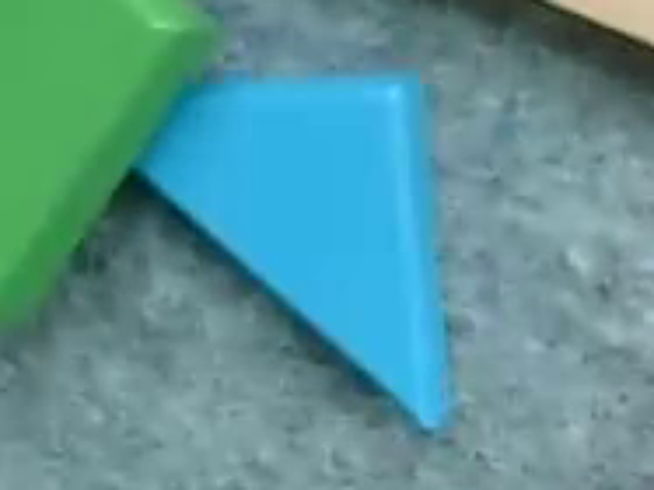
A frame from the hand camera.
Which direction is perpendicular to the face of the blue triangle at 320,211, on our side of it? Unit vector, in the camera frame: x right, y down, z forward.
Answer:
(-0.28, 0.23, -0.93)
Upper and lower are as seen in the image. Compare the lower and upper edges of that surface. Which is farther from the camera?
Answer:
The lower edge.
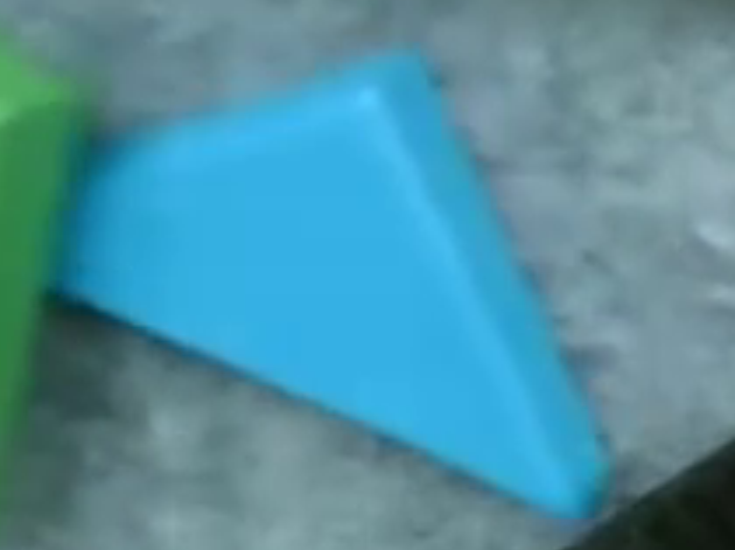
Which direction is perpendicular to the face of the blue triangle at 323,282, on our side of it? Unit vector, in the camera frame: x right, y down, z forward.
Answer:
(-0.35, 0.45, -0.82)
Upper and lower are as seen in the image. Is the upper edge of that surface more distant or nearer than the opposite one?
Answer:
Nearer.
